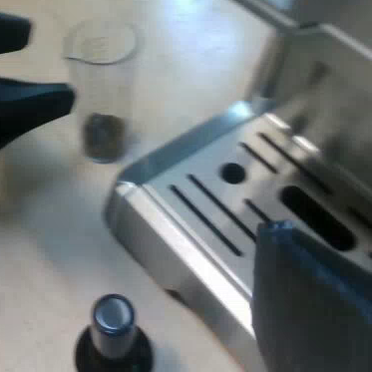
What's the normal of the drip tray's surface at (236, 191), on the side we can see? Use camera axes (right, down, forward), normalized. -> x=0.09, y=-0.59, z=-0.80
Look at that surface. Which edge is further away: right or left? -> right
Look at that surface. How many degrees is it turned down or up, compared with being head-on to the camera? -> up by 36 deg
